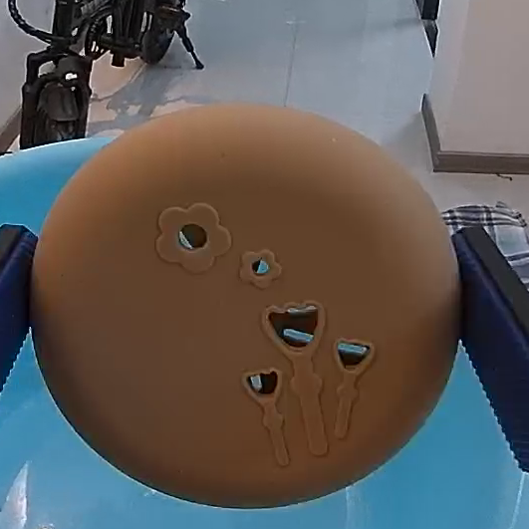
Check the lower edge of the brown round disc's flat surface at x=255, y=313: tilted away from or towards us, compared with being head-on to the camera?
Away from us.
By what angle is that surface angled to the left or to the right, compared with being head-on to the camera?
0 degrees.
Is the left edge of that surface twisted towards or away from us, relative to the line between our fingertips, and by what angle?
2 degrees away from us.
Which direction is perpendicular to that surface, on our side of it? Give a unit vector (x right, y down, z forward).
(0.01, 0.15, -0.99)
